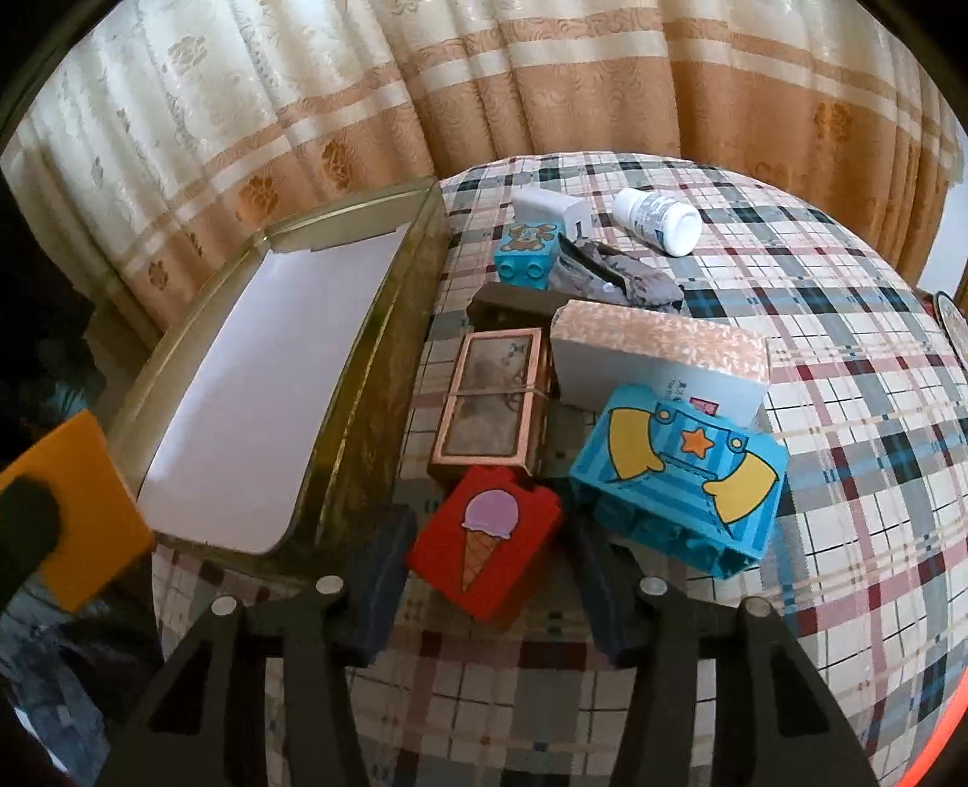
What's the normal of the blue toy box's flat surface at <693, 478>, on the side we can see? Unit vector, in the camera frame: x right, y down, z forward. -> [-0.26, -0.61, -0.75]
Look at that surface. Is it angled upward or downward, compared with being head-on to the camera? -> Up
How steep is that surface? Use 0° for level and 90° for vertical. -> 3°
